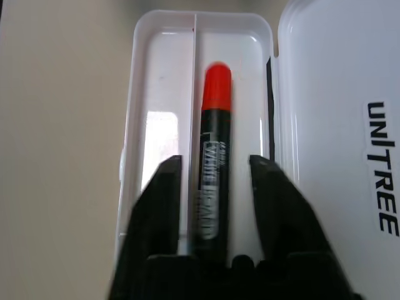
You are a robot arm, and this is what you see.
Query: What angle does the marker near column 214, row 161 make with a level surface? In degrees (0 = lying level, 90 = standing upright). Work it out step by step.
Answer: Ends: lower column 211, row 263; upper column 216, row 62
Axis, upper to lower (right, down, forward): [-0.03, 0.98, -0.21]
Up: [-0.02, -0.19, -0.98]
Result: 1°
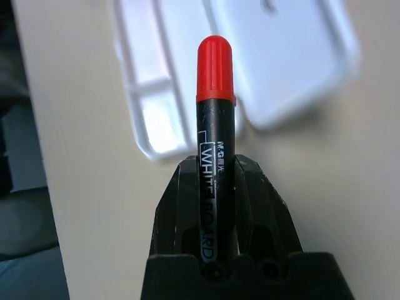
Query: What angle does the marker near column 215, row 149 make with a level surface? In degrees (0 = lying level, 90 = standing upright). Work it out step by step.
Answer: Ends: upper column 211, row 35; lower column 219, row 262
Axis, lower to upper (right, down, forward): [-0.03, -0.99, 0.10]
Up: [-0.09, -0.17, -0.98]
Result: 4°
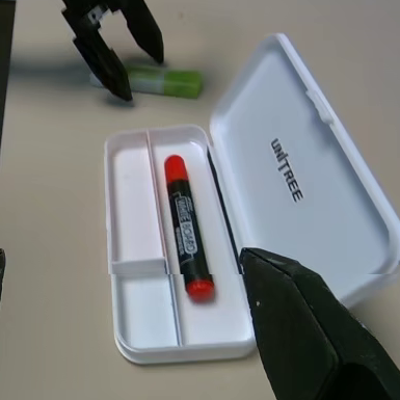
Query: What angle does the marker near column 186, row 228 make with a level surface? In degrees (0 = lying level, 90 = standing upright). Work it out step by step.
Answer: Ends: upper column 171, row 155; lower column 201, row 302
Axis, lower to upper (right, down, forward): [-0.18, -0.73, 0.66]
Up: [0.06, -0.68, -0.73]
Result: 0°
